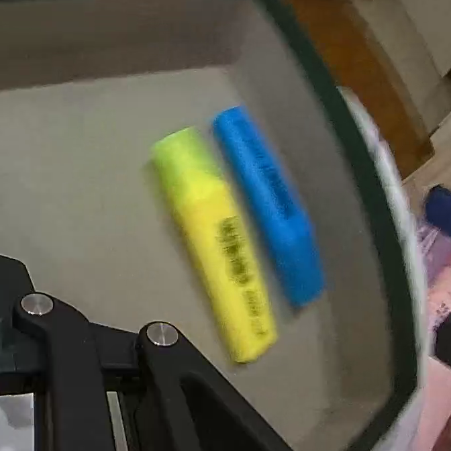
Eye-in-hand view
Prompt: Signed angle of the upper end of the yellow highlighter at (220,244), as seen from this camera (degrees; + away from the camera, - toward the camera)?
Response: -7

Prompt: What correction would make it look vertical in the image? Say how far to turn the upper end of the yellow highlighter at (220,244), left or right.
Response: turn it right by 21°

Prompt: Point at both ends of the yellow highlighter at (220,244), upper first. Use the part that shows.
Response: (170,134) and (255,358)

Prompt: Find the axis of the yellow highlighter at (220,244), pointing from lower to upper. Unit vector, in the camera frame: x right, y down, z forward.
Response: (-0.43, -0.90, -0.07)

